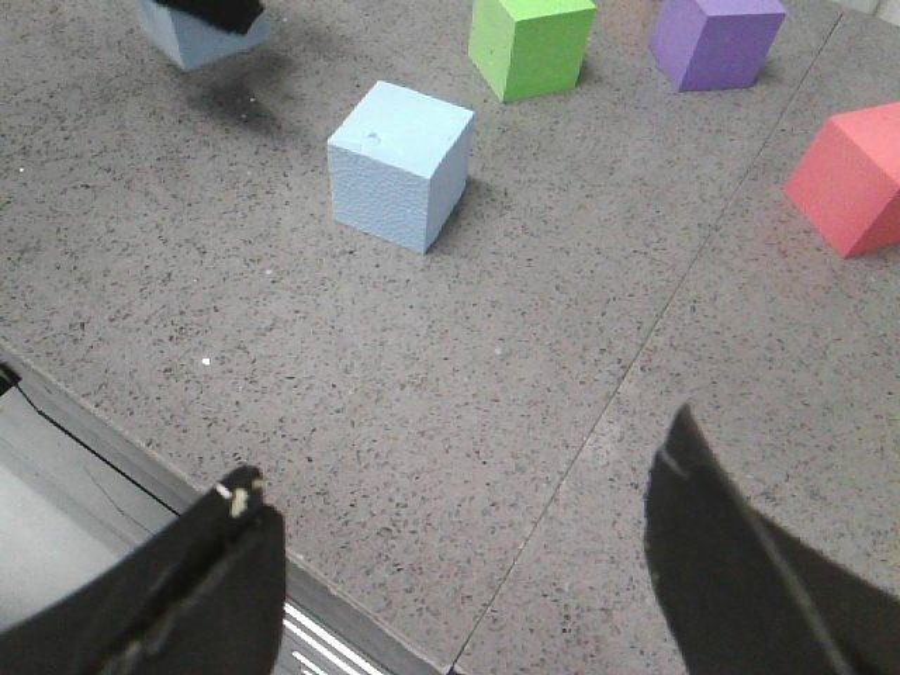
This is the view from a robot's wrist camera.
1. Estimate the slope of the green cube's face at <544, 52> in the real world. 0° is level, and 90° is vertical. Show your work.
Normal (right, down, forward): x=0.39, y=0.78, z=-0.49
Up: x=0.09, y=-0.56, z=-0.82
Result: 90°
